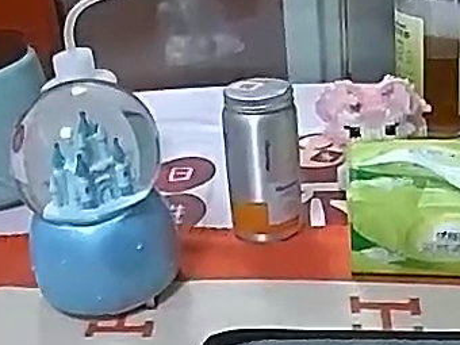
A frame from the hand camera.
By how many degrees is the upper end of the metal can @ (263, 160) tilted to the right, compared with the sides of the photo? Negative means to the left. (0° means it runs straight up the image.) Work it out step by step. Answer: Ends: upper (257, 77); lower (268, 244)
Result: -4
